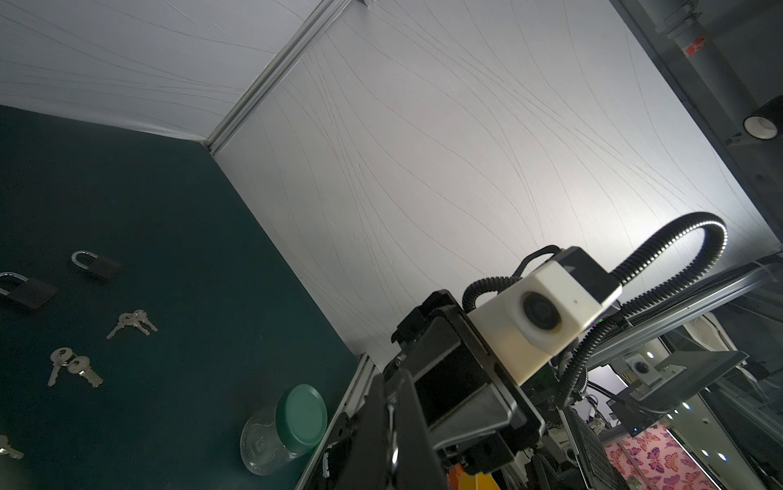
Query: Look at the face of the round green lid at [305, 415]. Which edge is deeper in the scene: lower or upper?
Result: upper
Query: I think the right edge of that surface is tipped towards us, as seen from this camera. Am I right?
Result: no
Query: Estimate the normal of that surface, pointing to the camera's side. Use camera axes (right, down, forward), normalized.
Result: [0.77, -0.57, -0.30]
